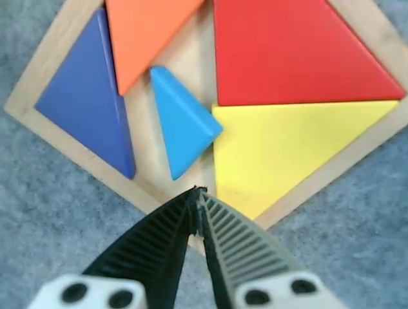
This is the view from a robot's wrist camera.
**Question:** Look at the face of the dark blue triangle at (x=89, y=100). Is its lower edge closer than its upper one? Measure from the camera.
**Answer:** No.

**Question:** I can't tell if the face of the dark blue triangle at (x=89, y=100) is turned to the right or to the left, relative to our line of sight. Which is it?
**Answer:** Left.

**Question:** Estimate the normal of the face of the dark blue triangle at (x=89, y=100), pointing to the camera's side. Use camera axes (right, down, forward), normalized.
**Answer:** (-0.09, 0.42, -0.90)

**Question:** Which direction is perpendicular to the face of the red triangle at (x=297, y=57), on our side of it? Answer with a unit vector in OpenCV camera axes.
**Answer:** (-0.07, 0.42, -0.91)

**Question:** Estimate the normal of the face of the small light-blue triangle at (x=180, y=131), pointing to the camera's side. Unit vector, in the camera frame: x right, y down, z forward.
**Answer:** (-0.50, 0.43, -0.76)

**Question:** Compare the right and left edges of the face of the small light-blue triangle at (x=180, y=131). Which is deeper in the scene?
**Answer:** Left.

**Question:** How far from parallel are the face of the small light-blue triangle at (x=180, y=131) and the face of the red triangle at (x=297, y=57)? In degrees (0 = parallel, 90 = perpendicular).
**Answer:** 26 degrees.

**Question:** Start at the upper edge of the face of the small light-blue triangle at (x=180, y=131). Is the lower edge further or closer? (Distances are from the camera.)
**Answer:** Further.

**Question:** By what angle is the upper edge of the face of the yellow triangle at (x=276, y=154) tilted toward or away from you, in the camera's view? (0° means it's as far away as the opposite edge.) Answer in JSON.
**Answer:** {"direction": "toward", "degrees": 26}

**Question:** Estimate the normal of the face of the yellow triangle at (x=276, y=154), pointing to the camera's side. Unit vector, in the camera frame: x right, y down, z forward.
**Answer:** (-0.07, 0.44, -0.90)

